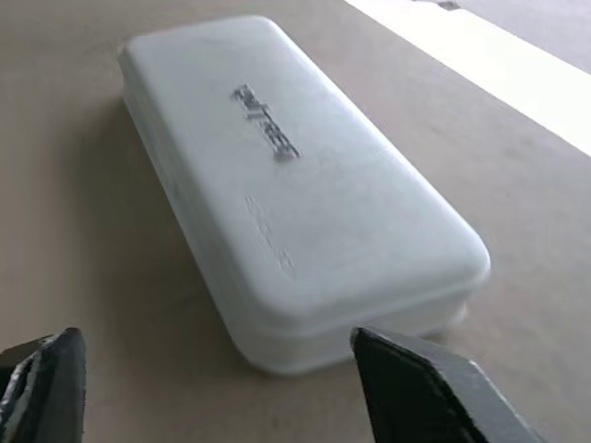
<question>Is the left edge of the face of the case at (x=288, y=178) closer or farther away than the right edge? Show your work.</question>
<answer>Normal (right, down, forward): x=0.11, y=-0.71, z=-0.70
Result: closer</answer>
